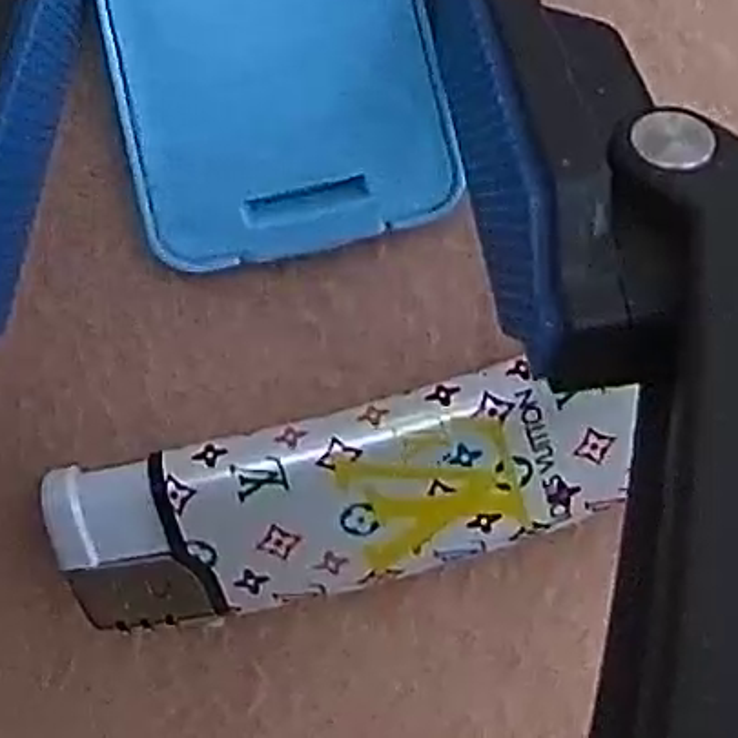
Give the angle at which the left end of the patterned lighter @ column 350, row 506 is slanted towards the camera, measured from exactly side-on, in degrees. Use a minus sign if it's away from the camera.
-4
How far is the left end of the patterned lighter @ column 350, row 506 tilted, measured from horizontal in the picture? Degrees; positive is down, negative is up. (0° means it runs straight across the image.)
14
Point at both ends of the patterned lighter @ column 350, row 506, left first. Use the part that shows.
column 49, row 562 and column 642, row 411
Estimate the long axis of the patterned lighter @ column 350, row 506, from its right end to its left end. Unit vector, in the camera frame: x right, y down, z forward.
x=-0.96, y=0.28, z=0.01
